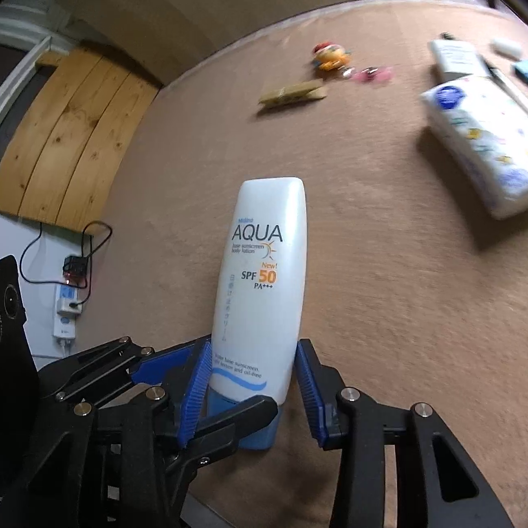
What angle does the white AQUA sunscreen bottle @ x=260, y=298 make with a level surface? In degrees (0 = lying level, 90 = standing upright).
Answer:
1 degree
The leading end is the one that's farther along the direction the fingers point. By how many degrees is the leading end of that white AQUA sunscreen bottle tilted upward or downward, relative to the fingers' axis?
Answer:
69 degrees upward
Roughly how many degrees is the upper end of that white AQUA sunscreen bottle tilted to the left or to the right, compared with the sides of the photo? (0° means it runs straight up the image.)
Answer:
8 degrees to the right
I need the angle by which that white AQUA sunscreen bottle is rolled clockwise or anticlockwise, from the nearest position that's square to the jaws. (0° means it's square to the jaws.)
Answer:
8 degrees clockwise
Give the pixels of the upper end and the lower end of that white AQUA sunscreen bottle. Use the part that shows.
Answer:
x=275, y=174 and x=242, y=420
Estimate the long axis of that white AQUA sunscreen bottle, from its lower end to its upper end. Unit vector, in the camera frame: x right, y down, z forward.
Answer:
[0.13, -0.98, 0.17]
